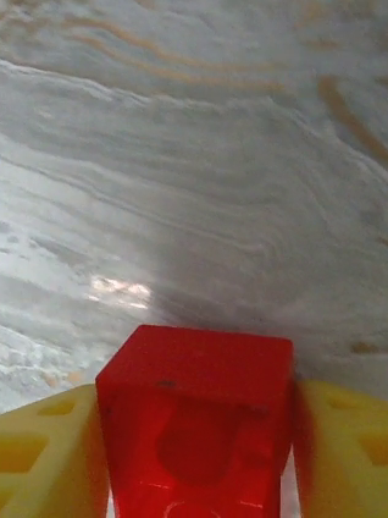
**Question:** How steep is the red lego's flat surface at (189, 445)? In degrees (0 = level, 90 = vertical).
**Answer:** 5 deg

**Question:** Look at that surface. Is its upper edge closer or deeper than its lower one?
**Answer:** closer

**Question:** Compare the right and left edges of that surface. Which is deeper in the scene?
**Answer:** the left edge

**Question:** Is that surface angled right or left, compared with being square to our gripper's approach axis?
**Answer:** left

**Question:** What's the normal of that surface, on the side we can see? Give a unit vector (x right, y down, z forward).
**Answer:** (-0.25, 0.29, -0.92)

